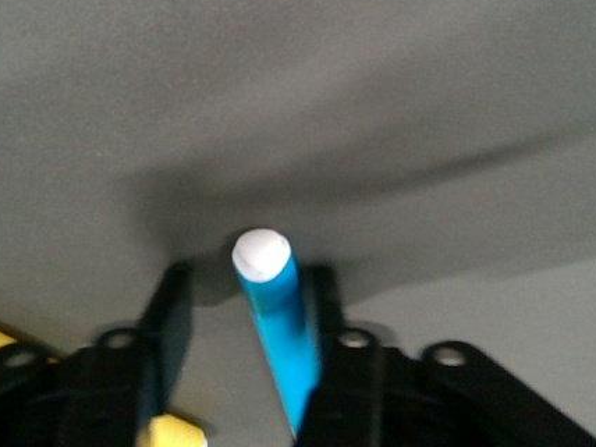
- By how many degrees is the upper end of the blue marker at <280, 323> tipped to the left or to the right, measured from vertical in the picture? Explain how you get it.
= Ends: upper <257, 229>; lower <307, 430>
Result: left by 14°
